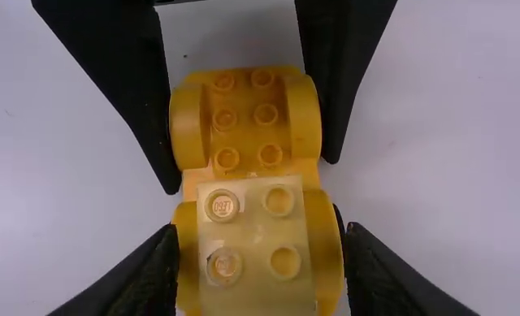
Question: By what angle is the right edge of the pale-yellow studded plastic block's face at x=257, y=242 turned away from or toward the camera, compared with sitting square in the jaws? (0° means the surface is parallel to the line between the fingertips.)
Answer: 2 degrees toward

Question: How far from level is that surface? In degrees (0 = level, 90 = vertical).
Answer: 6 degrees

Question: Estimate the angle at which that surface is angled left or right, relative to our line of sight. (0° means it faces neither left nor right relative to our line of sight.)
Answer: 3 degrees left

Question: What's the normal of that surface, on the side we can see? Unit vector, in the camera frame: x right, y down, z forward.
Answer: [-0.05, -0.15, -0.99]

